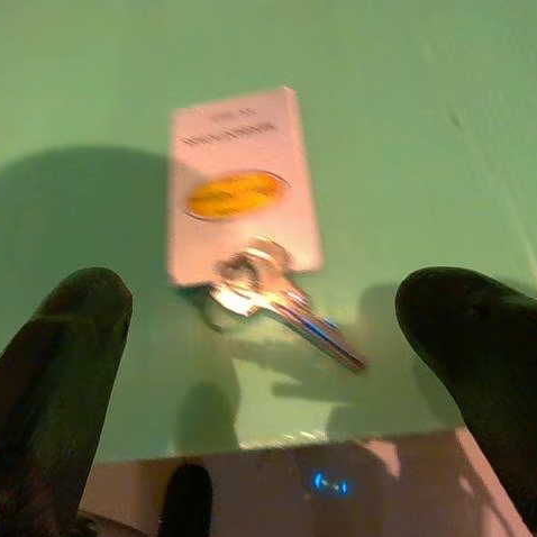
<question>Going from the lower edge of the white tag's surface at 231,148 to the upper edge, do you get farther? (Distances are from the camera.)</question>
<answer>yep</answer>
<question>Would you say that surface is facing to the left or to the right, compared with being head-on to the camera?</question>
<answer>to the left</answer>
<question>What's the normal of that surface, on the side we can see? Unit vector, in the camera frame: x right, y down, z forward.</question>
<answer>(-0.18, -0.47, -0.86)</answer>
